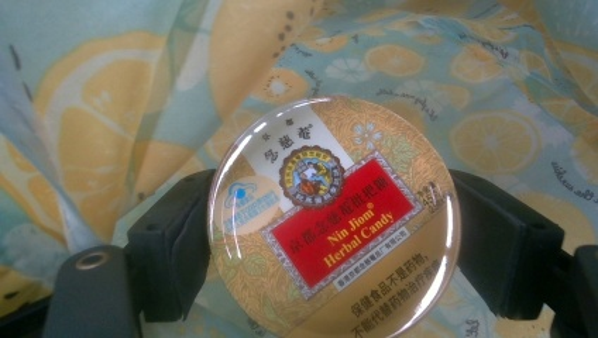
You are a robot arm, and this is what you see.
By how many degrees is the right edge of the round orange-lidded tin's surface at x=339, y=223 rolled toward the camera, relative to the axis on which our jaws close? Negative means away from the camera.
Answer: -4
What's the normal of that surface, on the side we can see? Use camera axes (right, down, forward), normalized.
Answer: (0.06, -0.27, -0.96)
